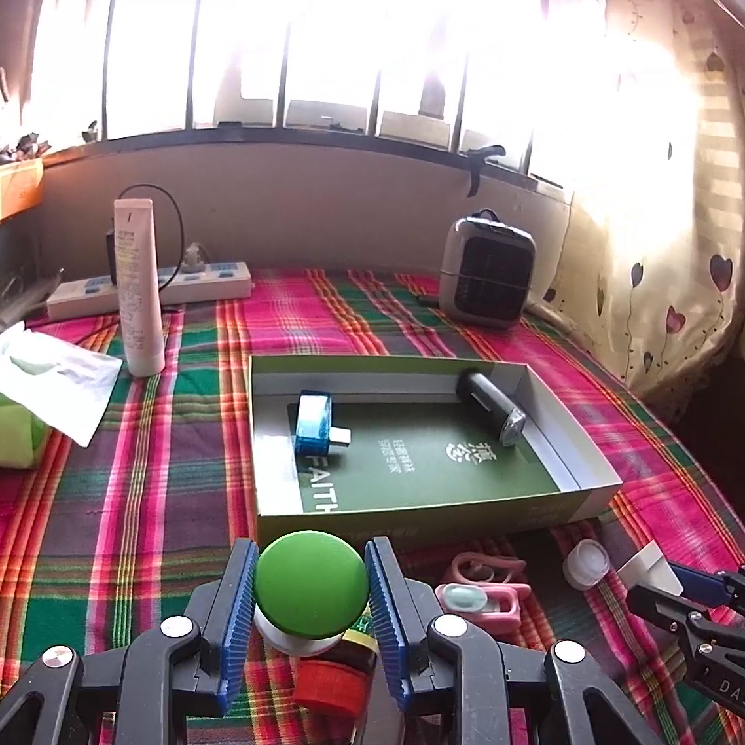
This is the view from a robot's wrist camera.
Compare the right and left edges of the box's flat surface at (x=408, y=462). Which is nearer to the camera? The left edge
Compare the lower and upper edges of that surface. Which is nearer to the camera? The lower edge
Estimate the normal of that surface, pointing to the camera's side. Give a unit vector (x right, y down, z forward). (0.18, -0.84, -0.51)
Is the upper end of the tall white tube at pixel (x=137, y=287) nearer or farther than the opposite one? Nearer
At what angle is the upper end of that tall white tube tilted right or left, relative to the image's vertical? 3 degrees left
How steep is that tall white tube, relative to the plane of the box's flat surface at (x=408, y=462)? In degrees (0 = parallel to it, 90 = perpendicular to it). 85 degrees
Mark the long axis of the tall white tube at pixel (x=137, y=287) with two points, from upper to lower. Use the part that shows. (x=134, y=197) and (x=145, y=376)
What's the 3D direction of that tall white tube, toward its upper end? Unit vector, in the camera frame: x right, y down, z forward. (0.18, -0.88, -0.43)
